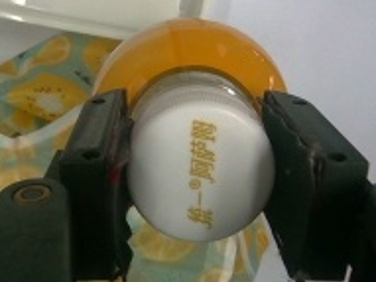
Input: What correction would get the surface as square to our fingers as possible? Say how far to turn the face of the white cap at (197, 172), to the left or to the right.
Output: turn it right by 1°
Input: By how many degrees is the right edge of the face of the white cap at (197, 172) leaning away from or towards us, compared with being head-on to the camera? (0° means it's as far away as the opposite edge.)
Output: away by 5°
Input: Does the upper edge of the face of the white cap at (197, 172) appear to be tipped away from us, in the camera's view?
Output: no
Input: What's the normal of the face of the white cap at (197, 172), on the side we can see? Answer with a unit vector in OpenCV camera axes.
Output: x=0.06, y=0.26, z=-0.96
